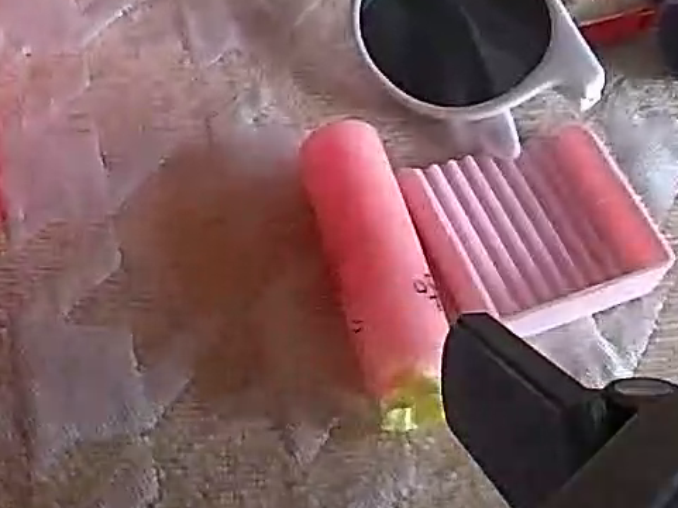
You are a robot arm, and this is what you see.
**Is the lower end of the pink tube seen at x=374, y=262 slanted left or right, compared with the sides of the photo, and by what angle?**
16° right

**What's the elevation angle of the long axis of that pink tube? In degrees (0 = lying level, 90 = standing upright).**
1°

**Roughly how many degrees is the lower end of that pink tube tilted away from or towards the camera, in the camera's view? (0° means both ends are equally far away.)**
31° towards

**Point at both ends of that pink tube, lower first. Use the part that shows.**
x=413, y=401 and x=333, y=122

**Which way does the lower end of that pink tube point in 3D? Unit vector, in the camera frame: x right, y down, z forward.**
[0.22, 0.82, -0.53]

